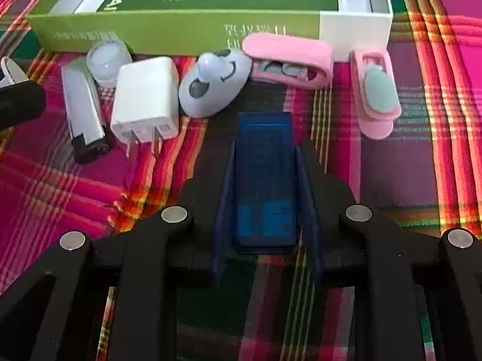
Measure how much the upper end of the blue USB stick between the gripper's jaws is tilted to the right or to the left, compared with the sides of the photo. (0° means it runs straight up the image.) to the left by 2°
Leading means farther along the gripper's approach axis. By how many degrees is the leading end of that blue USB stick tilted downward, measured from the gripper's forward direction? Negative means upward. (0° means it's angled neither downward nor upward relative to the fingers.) -40
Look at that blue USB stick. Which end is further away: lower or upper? the upper end
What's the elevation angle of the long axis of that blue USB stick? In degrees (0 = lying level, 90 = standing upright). 8°
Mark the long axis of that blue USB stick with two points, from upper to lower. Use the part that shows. column 263, row 112 and column 268, row 253
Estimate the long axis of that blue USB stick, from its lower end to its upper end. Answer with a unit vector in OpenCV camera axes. (0.00, -0.96, 0.27)
